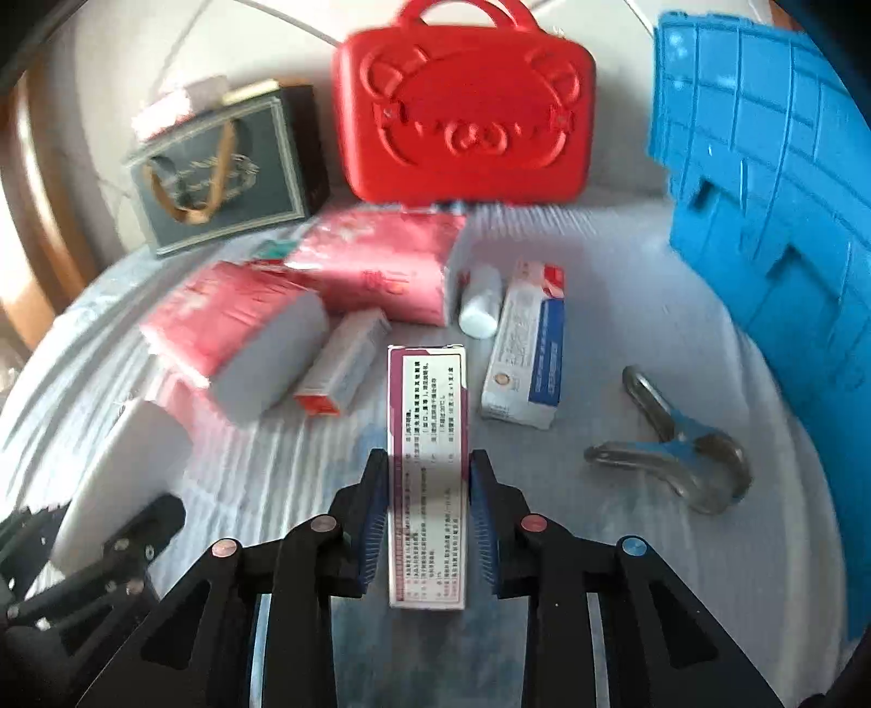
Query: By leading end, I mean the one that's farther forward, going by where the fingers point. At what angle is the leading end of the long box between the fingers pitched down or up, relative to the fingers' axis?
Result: Up by 57 deg.
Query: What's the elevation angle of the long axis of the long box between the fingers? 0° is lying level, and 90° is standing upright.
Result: 22 deg.
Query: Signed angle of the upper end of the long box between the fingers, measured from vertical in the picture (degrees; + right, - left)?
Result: 1
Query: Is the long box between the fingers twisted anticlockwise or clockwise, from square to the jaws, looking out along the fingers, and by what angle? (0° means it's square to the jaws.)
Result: Clockwise by 1 deg.
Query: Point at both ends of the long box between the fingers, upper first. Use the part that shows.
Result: (430, 345) and (426, 610)
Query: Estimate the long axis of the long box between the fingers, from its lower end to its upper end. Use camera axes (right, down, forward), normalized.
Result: x=0.01, y=-0.93, z=0.36
